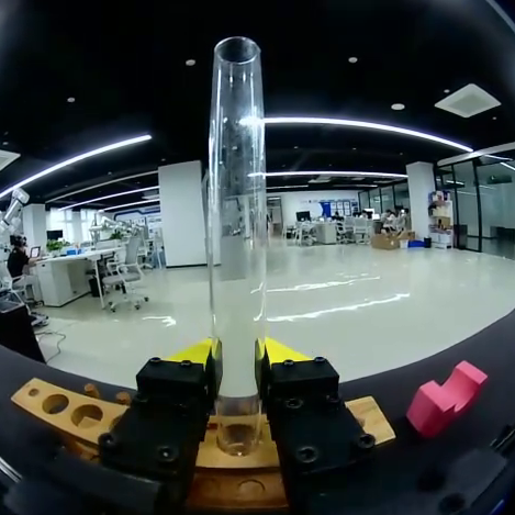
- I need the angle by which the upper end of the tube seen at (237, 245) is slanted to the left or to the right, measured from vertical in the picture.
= 0°
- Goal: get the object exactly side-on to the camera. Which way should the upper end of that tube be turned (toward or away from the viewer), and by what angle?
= turn it 3° away from the viewer
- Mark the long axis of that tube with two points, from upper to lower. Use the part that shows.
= (239, 37) and (239, 455)
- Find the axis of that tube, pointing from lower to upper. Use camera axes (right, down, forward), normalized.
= [0.01, -1.00, -0.07]
